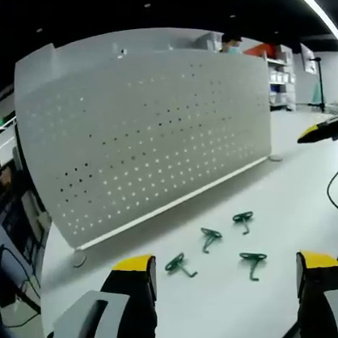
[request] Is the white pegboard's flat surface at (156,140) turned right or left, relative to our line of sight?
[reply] Right.
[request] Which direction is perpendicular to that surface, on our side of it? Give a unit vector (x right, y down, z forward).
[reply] (0.38, 0.24, -0.89)
